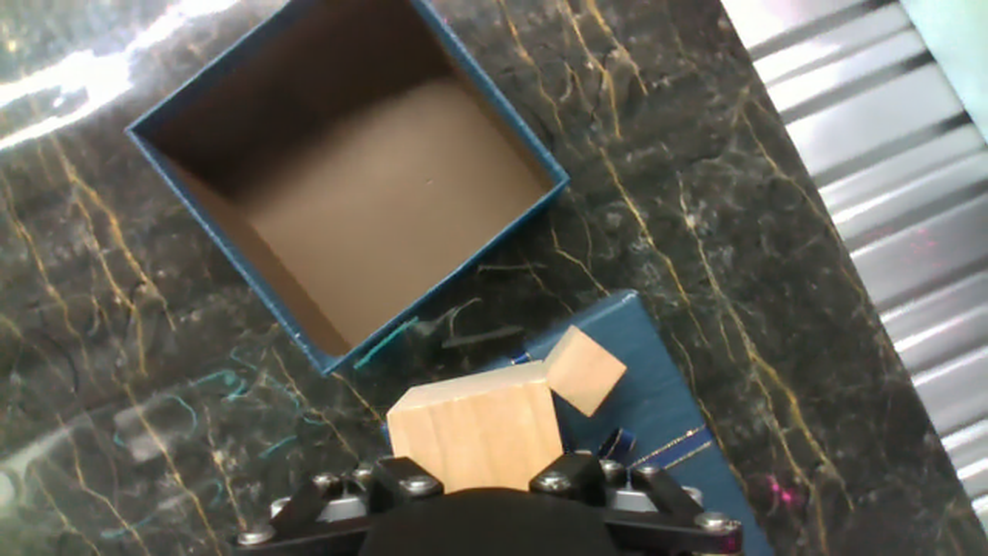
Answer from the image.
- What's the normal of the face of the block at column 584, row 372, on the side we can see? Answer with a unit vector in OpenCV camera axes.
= (0.03, -0.05, -1.00)
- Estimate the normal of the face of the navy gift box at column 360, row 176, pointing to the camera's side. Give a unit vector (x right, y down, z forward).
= (0.01, 0.01, -1.00)
